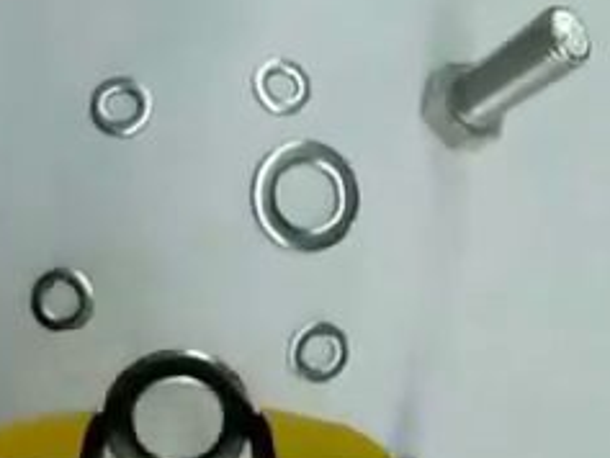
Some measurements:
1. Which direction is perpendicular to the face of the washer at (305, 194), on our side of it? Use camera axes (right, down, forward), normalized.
x=0.30, y=-0.14, z=-0.94
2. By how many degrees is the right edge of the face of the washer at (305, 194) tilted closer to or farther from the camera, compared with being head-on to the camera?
18 degrees farther
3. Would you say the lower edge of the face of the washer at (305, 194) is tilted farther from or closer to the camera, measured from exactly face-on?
Closer
